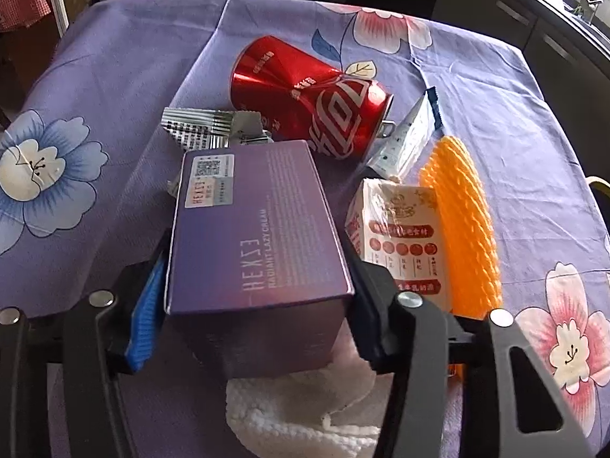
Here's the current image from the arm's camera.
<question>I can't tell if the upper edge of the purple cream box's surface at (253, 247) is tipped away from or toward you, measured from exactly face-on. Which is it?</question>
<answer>away</answer>
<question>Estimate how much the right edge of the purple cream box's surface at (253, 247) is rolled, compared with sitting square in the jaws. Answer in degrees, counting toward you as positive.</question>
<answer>4</answer>
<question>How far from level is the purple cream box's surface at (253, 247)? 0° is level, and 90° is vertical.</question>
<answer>13°</answer>
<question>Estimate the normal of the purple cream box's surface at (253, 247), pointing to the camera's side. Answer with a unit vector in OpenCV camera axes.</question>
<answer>(0.05, -0.63, -0.77)</answer>
